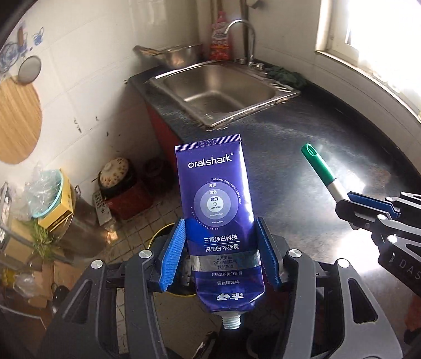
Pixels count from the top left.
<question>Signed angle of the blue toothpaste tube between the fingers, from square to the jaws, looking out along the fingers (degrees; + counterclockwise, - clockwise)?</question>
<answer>9</answer>
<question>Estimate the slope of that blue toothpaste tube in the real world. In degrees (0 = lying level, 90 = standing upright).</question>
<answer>18 deg</answer>
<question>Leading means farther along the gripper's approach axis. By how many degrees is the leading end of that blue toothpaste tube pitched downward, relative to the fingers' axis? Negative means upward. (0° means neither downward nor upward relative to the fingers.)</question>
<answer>-58</answer>
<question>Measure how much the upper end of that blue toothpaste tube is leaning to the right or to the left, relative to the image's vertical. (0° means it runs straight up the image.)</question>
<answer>to the left by 8 deg</answer>
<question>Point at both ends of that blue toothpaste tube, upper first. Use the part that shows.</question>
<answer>(207, 137) and (234, 329)</answer>
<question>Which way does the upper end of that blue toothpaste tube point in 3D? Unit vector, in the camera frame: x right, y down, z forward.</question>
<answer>(-0.12, -0.95, 0.29)</answer>
